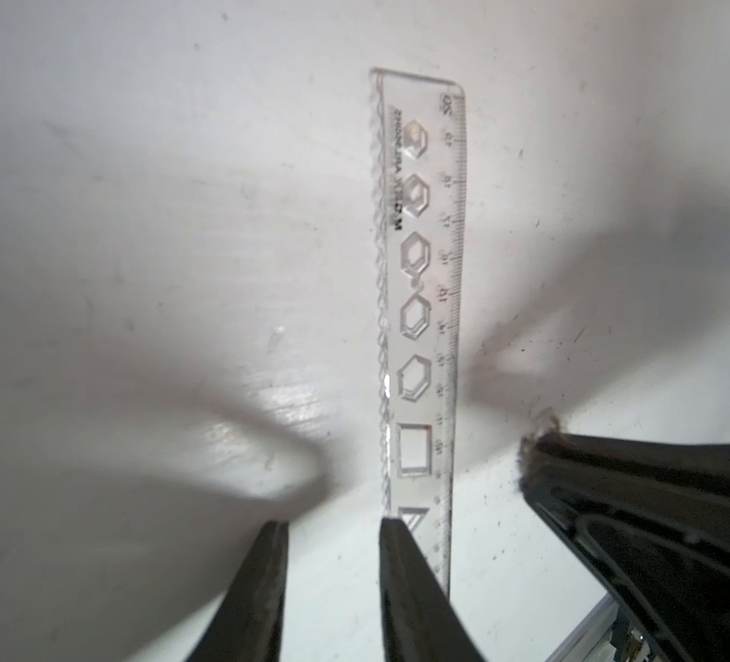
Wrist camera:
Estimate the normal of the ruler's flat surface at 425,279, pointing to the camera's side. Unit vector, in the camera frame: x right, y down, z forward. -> [0.59, 0.25, -0.77]
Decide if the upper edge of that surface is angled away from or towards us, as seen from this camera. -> Towards.
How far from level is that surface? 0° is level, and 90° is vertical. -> 2 degrees.
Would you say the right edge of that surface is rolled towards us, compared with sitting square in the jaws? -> No.
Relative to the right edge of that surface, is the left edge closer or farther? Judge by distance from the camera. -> Closer.
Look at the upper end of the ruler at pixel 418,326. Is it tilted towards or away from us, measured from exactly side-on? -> Towards.
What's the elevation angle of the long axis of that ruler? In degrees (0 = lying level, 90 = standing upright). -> 0 degrees.
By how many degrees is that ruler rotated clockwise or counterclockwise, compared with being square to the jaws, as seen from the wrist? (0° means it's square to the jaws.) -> 4 degrees CCW.
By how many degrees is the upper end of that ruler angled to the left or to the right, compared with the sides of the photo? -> 0 degrees.
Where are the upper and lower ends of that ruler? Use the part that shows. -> 418,63 and 417,589
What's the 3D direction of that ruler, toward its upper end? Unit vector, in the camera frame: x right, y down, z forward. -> [-0.04, -0.94, -0.34]
